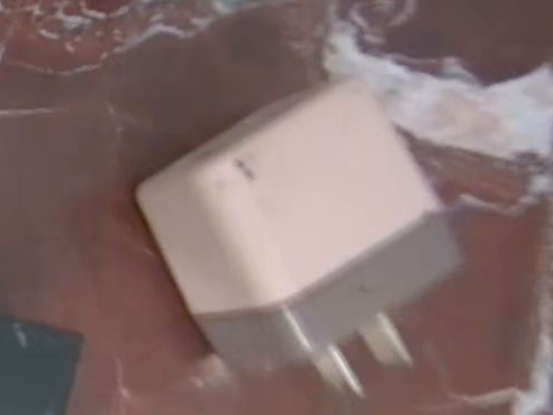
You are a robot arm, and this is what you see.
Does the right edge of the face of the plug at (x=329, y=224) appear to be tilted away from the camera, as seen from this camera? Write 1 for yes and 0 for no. 1
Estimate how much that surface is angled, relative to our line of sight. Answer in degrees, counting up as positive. 9
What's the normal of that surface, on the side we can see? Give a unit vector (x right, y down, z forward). [0.64, -0.14, -0.75]
